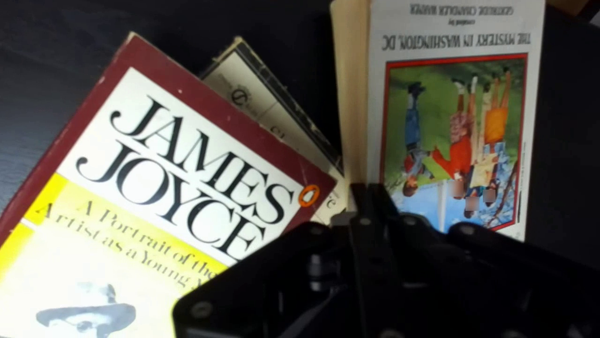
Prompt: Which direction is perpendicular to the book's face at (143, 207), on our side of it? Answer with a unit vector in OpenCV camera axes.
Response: (0.30, 0.19, -0.93)

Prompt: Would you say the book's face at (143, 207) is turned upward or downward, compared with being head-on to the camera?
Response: Downward.

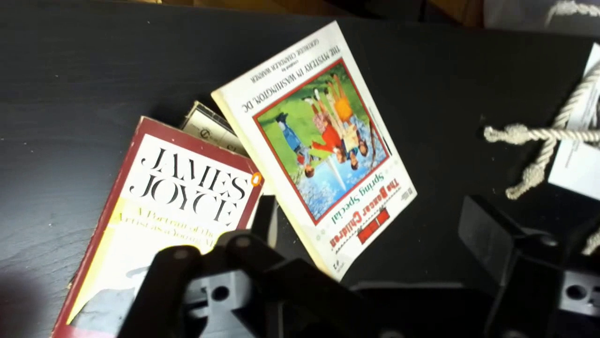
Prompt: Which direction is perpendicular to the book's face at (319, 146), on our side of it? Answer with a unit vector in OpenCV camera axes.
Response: (0.54, 0.03, -0.84)

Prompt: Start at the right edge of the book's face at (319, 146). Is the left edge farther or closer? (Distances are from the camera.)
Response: Closer.

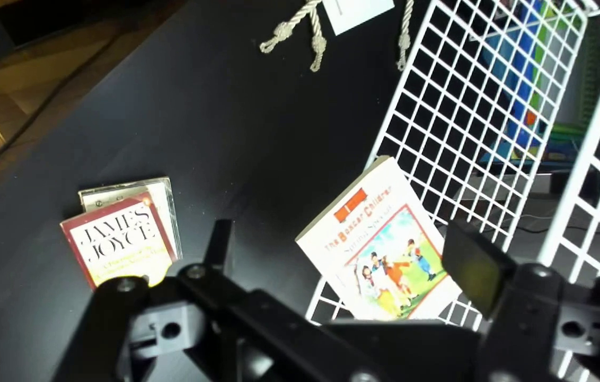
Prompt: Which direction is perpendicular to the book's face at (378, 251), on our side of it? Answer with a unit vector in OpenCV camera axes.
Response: (0.42, 0.09, -0.90)

